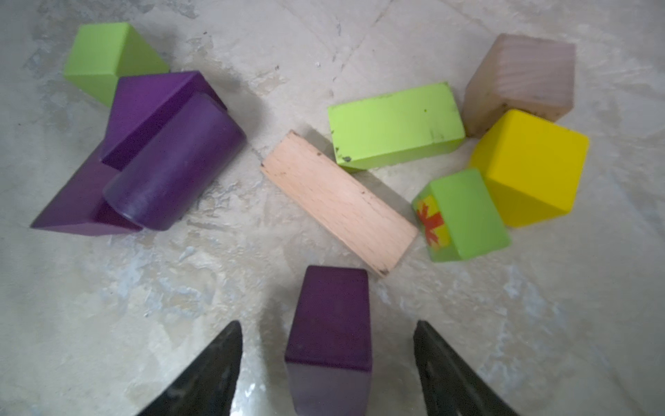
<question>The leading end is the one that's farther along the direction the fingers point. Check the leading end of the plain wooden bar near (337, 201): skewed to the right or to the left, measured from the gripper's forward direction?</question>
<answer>To the left</answer>
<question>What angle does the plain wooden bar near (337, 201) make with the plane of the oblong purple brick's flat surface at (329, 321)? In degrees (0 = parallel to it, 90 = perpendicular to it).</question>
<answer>26 deg</answer>
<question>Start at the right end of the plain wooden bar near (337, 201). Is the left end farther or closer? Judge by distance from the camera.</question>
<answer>Farther</answer>
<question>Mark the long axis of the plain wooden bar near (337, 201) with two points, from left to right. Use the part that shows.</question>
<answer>(273, 146) and (402, 256)</answer>
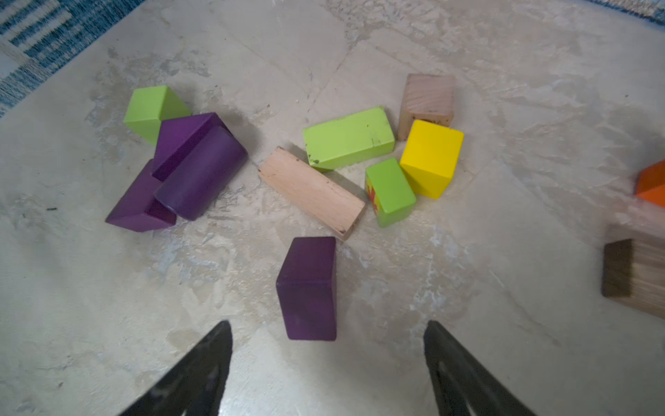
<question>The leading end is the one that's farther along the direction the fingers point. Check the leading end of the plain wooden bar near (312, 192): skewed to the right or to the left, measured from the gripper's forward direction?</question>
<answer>To the left</answer>
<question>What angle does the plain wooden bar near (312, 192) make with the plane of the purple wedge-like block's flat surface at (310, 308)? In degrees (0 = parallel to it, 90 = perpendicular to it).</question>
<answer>24 deg</answer>
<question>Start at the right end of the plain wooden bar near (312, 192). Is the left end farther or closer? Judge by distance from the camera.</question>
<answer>Farther</answer>
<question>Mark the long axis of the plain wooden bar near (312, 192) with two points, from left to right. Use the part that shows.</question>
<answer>(265, 159) and (356, 223)</answer>
